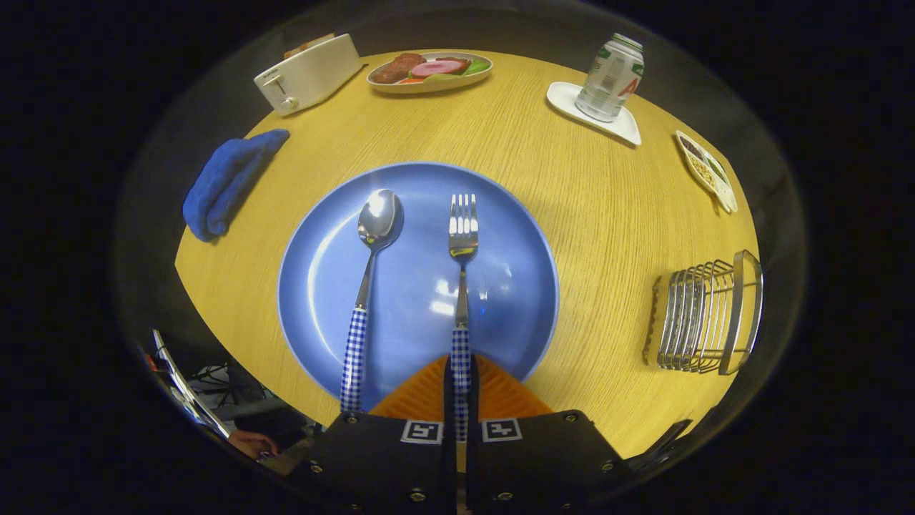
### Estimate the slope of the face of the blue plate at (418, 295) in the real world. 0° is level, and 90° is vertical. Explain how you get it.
Normal (right, down, forward): (-0.05, -0.26, -0.96)
Up: (-0.06, -0.28, -0.96)
Result: 1°.

